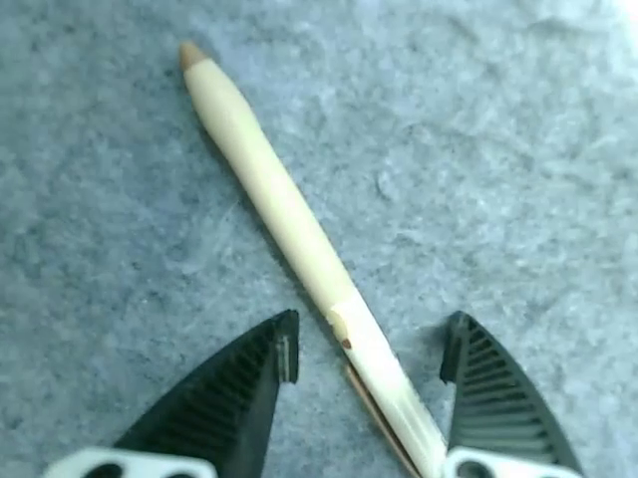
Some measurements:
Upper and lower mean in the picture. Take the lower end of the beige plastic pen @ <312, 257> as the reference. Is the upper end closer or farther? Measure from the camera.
closer
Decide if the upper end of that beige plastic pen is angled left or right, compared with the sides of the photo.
left
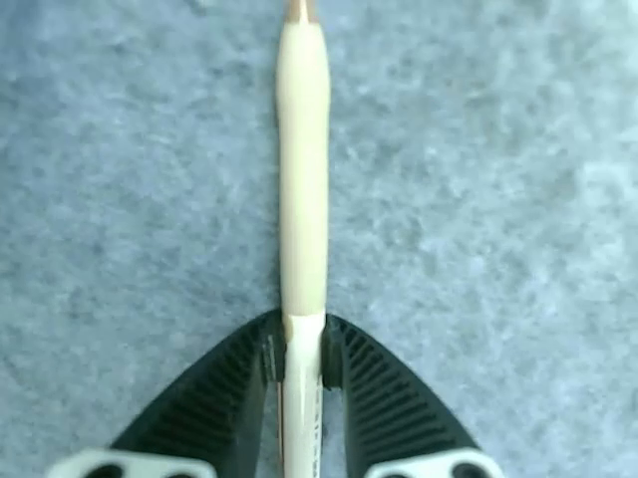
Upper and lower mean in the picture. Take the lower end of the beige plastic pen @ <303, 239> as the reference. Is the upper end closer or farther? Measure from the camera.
closer
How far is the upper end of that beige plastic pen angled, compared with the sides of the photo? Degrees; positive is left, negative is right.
0
